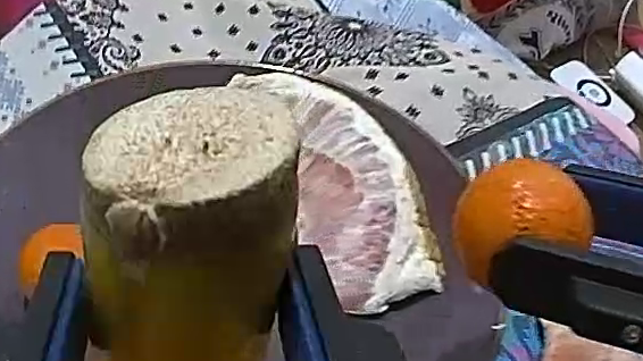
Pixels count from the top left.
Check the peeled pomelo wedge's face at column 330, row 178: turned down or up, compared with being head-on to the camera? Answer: Up.
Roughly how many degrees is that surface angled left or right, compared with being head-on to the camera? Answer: Left by 5°.
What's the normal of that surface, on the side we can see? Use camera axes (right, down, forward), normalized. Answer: (-0.09, -0.46, -0.88)
